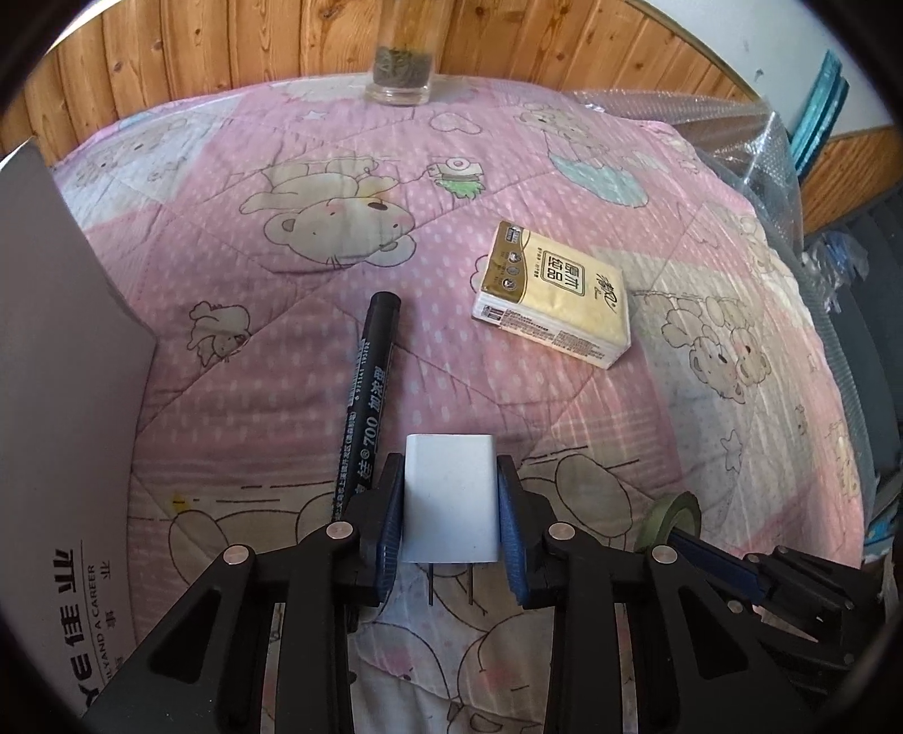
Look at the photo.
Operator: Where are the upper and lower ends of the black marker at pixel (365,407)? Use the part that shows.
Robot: (389,291) and (347,522)
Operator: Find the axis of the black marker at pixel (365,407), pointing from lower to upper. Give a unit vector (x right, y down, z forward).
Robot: x=0.08, y=-0.89, z=0.44
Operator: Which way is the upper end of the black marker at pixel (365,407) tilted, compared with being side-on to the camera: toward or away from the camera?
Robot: away
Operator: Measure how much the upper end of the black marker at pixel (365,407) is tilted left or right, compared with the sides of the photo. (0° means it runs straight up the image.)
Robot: right by 10 degrees
